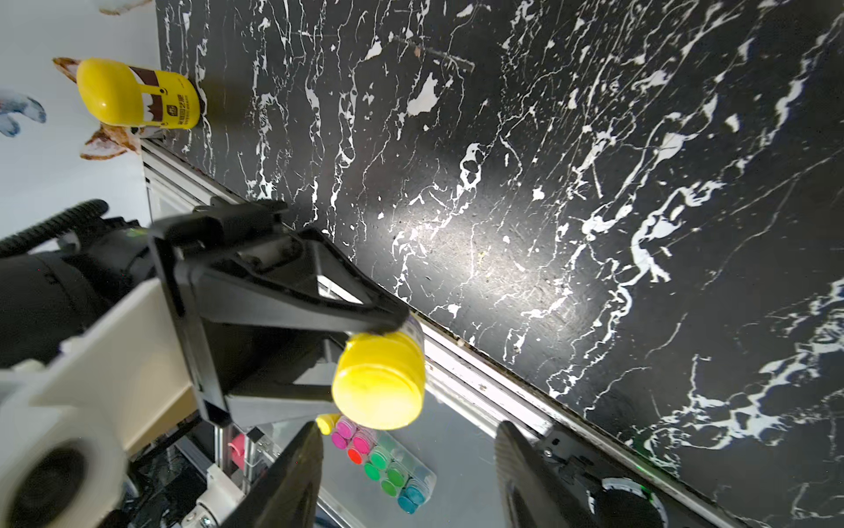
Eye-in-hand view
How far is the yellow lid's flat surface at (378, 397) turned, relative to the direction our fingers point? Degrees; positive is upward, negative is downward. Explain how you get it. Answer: Normal (right, down, forward): (-0.15, 0.33, -0.93)
Fingers: (-0.03, -0.43, 0.90)
Result: 6
